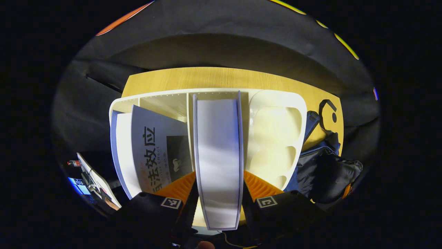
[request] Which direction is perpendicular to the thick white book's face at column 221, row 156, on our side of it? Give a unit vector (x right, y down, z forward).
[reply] [0.00, -0.11, -0.99]
